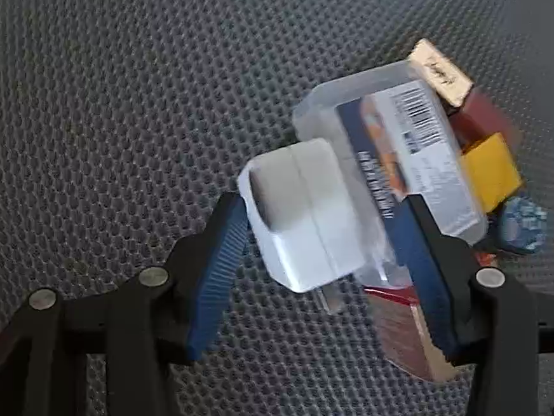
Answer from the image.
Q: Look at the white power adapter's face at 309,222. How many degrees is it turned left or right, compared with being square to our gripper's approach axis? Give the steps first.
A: Normal (right, down, forward): [0.16, 0.12, -0.98]
Fingers: [0.09, -0.53, 0.84]
Result: right by 16°
